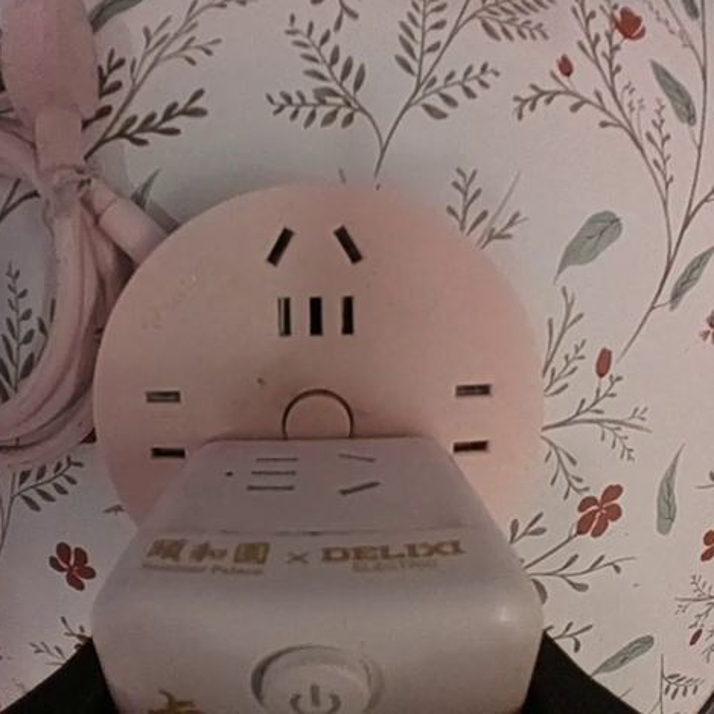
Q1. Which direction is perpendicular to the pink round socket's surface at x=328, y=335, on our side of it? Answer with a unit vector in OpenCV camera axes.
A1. [0.07, 0.17, -0.98]

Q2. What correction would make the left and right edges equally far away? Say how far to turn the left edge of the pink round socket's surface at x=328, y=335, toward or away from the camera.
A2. Turn it away from the camera by 1°

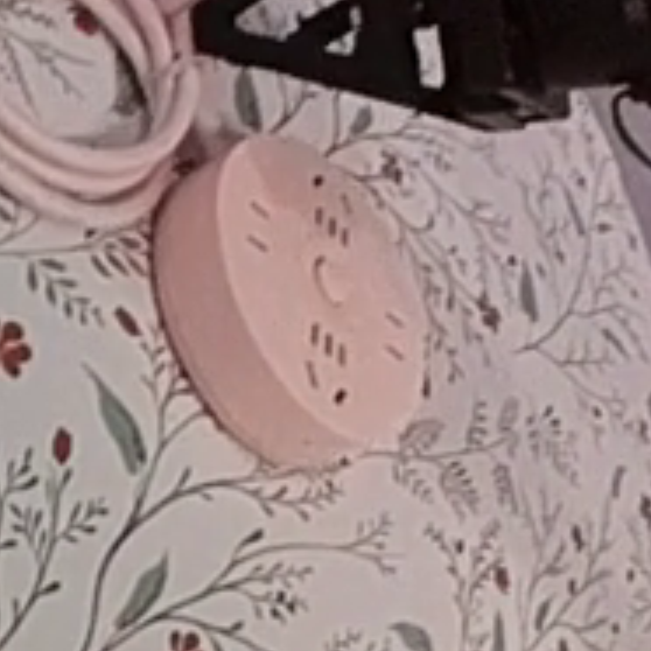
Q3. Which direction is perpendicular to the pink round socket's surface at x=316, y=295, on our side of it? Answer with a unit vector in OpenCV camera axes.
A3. [0.77, -0.33, -0.54]

